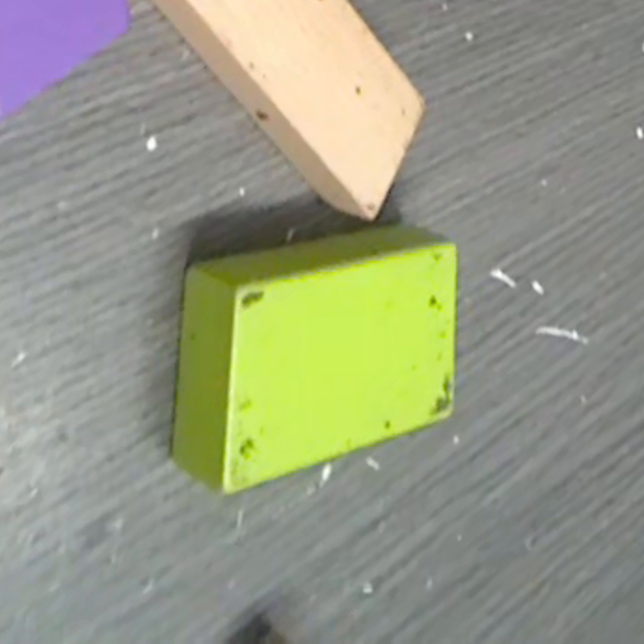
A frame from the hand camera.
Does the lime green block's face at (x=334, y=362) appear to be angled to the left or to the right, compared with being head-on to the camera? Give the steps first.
Normal (right, down, forward): (0.67, 0.28, -0.68)
Result: to the right

